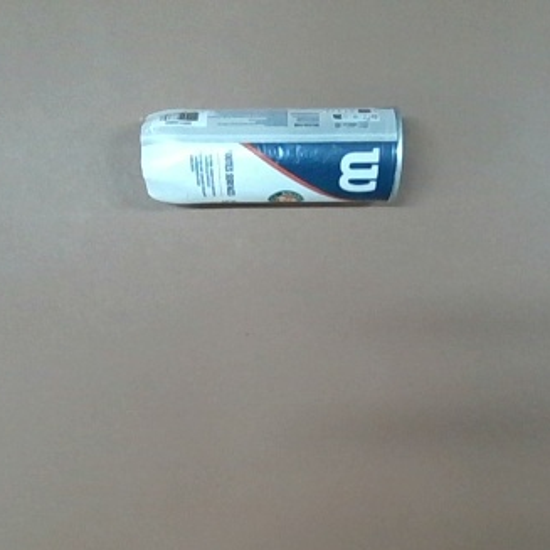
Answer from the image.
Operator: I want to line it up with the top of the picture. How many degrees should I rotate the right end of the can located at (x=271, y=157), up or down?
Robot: Turn it down by 1°
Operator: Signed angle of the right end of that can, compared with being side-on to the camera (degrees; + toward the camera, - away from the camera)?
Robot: 0
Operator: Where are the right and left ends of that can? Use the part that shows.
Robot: (x=402, y=154) and (x=141, y=160)
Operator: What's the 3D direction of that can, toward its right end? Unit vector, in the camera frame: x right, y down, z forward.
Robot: (1.00, -0.03, -0.01)
